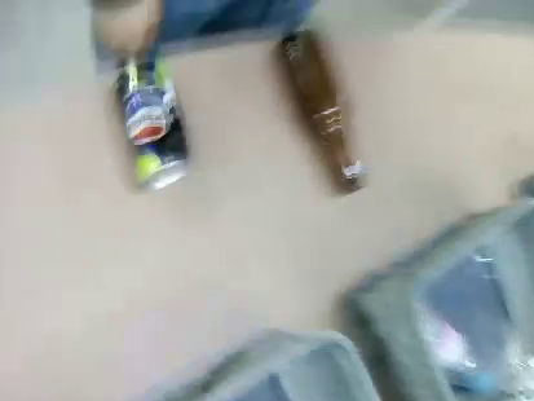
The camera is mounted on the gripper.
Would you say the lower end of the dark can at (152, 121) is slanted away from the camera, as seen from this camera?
Nope
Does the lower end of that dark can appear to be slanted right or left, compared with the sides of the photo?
Right
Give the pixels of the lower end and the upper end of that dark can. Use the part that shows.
(167, 185) and (140, 57)
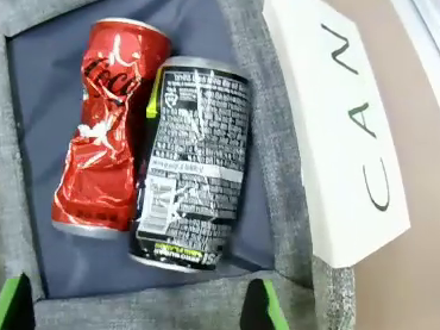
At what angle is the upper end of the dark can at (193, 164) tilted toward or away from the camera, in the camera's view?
3 deg away
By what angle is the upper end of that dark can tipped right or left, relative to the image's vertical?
5 deg right
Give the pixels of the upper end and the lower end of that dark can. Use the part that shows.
(201, 58) and (182, 271)
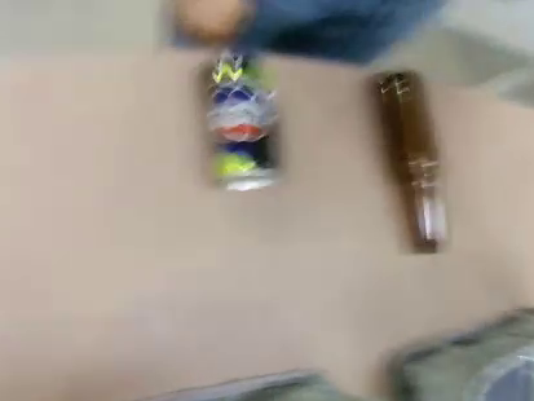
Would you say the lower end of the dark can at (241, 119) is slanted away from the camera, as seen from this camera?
Nope
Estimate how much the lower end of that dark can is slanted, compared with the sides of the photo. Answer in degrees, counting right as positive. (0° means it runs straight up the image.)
8
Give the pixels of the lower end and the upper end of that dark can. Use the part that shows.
(250, 189) and (231, 50)
